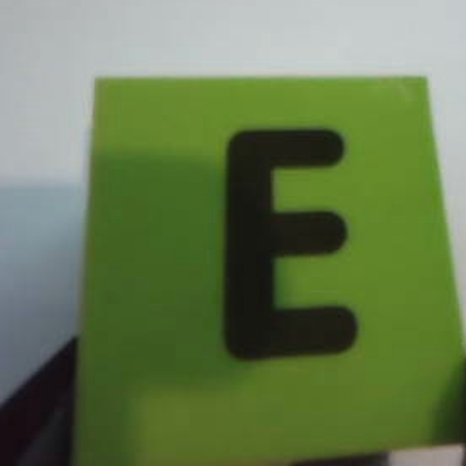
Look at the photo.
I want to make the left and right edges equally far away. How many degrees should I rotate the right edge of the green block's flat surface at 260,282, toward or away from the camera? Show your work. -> Normal (right, down, forward): [0.04, -0.22, -0.98]
Result: Turn it 4 degrees toward the camera
